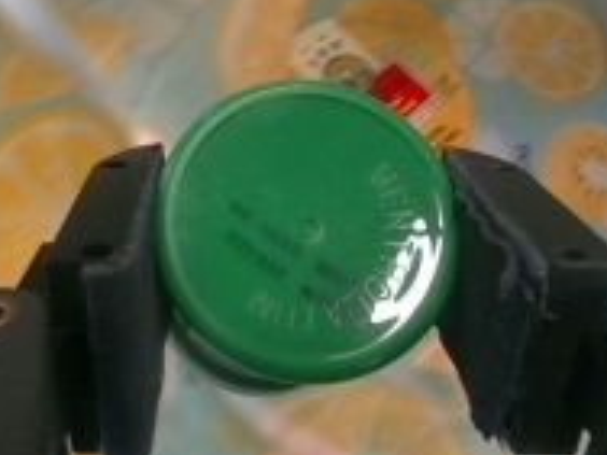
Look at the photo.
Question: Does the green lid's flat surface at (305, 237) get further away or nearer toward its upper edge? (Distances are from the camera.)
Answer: further away

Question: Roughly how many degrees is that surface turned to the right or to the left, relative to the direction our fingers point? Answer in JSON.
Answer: {"direction": "right", "degrees": 6}

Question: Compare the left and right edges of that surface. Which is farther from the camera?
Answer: the right edge

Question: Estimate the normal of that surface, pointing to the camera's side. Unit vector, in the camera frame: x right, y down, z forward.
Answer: [0.16, -0.23, -0.96]

